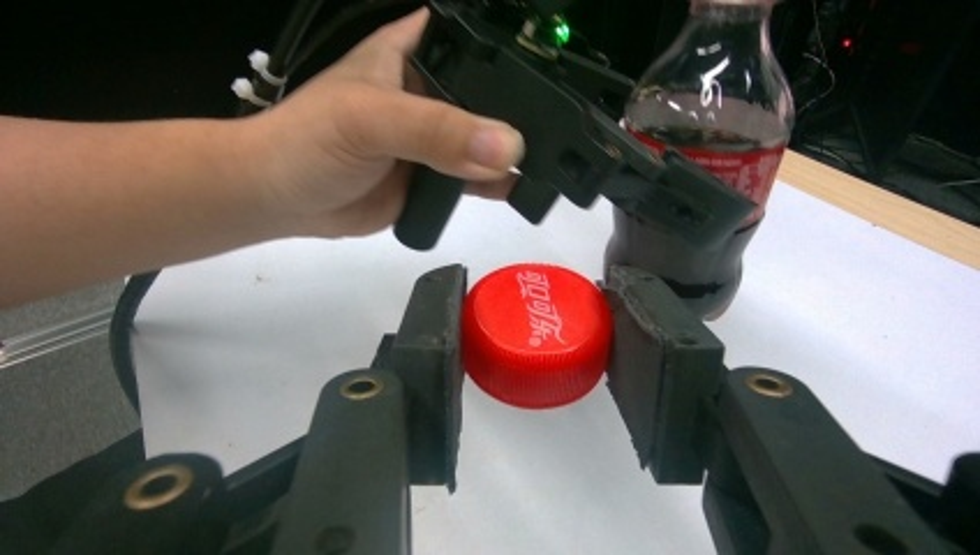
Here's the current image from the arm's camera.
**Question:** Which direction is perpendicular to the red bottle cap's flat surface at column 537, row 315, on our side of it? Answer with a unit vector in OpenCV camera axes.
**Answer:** x=0.03, y=-0.69, z=-0.72

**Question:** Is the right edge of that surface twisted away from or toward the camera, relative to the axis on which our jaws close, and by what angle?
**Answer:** 1 degree away

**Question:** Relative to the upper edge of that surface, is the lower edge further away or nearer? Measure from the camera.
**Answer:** Nearer

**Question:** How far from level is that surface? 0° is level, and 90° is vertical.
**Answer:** 6 degrees

